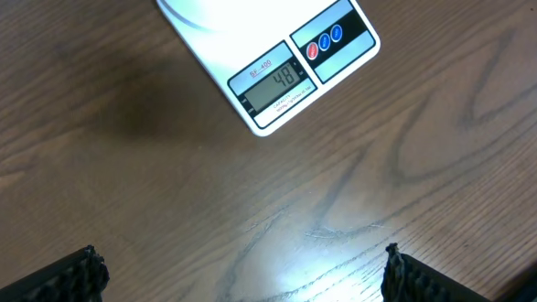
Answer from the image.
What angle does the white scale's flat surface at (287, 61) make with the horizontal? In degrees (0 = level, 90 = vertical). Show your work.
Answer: Normal (right, down, forward): (0.17, -0.01, -0.98)
Up: (0.11, -0.09, -0.99)
Result: 6 degrees
